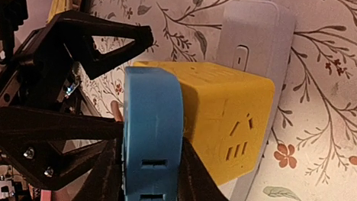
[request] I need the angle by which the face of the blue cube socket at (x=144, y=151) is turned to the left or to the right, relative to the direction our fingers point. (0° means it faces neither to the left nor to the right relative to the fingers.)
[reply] Right by 3°.
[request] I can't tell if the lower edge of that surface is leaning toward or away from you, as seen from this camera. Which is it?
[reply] Away.
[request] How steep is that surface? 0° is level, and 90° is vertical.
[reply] 61°.
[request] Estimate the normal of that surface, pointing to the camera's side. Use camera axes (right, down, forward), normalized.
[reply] (0.17, 0.28, -0.95)
